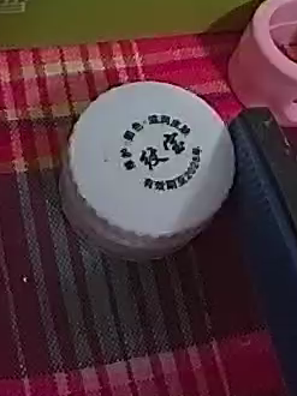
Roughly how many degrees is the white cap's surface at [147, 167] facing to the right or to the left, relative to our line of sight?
Right by 6 deg.
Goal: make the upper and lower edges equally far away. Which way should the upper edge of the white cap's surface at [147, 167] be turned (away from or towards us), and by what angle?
Turn it towards us by 18 deg.
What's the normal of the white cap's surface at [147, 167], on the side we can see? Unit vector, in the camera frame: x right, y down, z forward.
x=0.09, y=-0.27, z=-0.96
